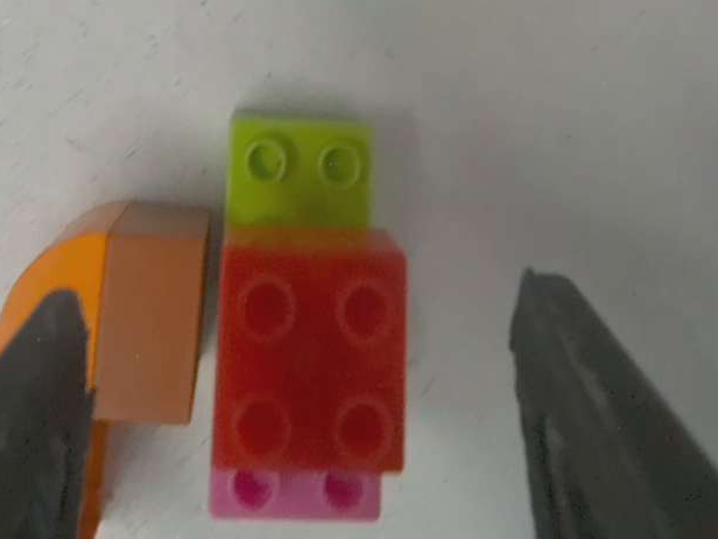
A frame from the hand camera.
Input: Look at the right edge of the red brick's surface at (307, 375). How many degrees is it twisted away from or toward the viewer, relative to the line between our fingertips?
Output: 1° away.
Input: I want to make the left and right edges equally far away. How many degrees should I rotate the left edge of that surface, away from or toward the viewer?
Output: Turn it 5° away from the viewer.
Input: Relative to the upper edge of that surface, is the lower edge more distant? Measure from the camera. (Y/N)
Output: Y
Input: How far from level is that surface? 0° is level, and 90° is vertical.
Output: 3°.
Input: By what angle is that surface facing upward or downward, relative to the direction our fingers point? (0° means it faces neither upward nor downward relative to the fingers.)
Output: 38° up.
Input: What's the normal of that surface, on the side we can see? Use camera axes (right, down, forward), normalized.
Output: x=0.14, y=0.24, z=-0.96
